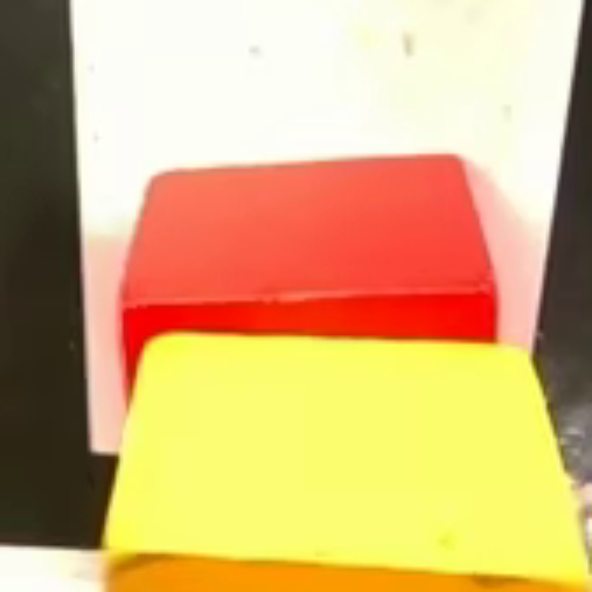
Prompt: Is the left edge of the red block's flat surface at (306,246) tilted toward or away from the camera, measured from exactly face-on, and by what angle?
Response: away by 3 degrees

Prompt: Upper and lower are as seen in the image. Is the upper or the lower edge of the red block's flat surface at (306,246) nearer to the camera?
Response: lower

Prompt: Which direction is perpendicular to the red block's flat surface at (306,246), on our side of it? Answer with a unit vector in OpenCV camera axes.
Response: (-0.02, -0.90, -0.44)

